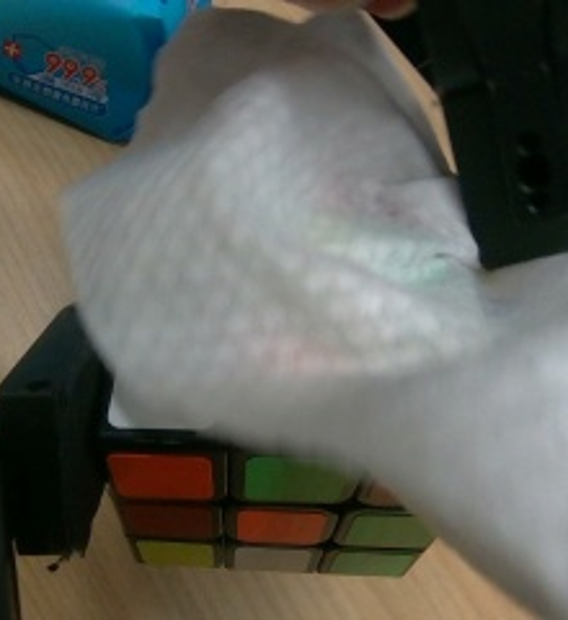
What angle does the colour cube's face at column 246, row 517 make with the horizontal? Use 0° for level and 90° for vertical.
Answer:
80°
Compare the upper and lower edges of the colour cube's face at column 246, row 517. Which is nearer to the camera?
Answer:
Upper
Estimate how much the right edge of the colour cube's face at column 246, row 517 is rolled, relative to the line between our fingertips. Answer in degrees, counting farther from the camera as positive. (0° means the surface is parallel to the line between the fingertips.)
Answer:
-2
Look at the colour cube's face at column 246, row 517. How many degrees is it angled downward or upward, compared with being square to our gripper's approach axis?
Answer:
Down by 24°
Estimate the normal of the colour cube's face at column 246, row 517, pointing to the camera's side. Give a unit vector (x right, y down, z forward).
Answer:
x=0.04, y=0.67, z=-0.74
